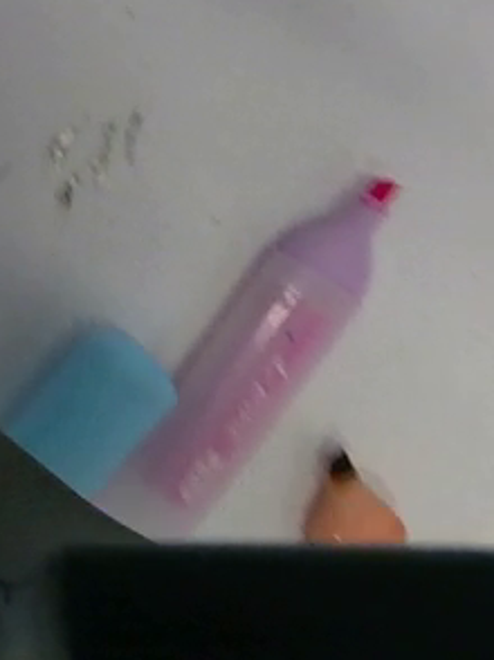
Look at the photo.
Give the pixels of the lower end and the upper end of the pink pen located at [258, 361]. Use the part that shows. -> [139, 535] and [382, 176]
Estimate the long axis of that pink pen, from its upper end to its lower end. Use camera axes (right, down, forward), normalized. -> (-0.54, 0.84, 0.04)
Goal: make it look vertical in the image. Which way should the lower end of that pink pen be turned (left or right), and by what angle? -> Turn it right by 34°.
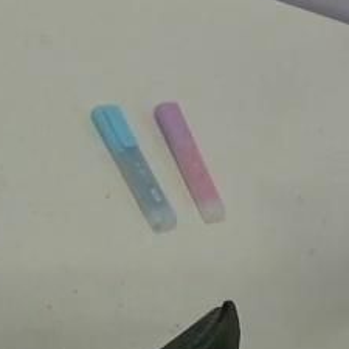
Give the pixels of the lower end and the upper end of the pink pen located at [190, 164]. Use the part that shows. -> [217, 223] and [163, 102]
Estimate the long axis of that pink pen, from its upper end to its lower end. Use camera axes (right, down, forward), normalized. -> (0.38, 0.89, -0.26)
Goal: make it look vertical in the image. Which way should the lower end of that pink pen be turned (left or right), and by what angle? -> Turn it left by 24°.
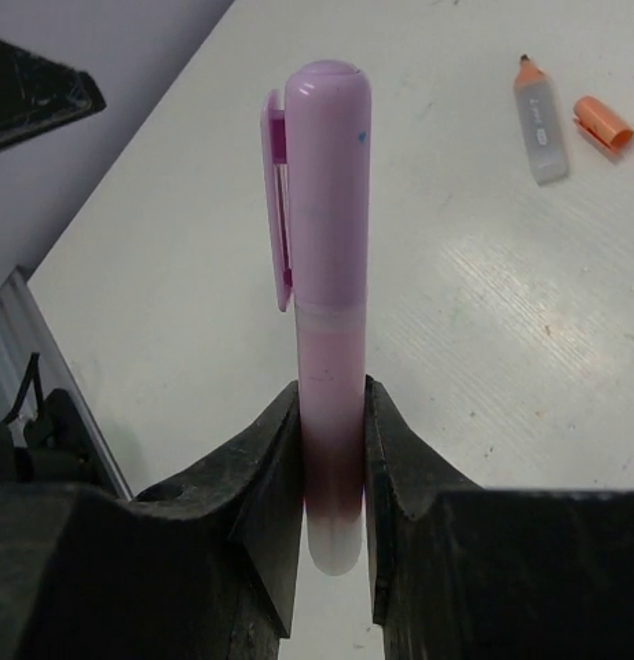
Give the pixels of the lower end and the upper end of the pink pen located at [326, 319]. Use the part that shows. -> [338, 574] and [315, 61]
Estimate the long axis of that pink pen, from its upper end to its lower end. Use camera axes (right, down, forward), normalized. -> (0.05, 0.88, 0.46)
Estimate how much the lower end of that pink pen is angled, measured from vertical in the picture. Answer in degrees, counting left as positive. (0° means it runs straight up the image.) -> -3
